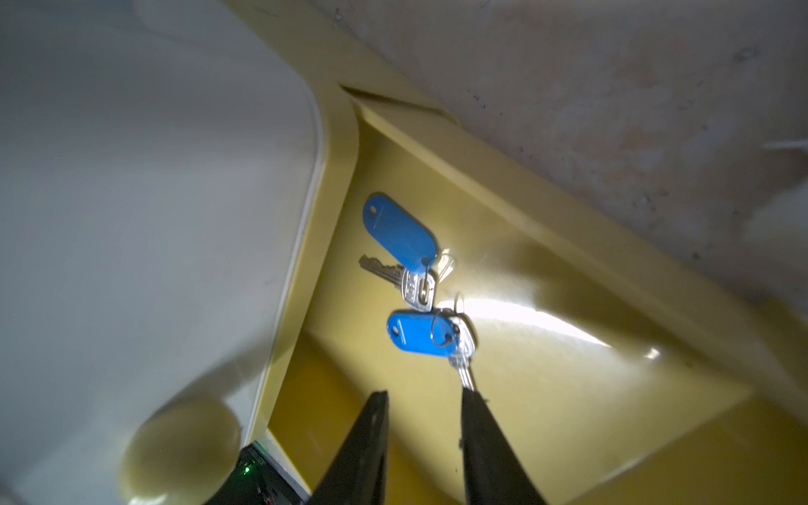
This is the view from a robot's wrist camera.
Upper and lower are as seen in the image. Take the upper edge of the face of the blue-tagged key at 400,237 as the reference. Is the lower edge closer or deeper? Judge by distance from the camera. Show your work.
Normal (right, down, forward): [-0.56, 0.25, -0.79]
Result: Deeper

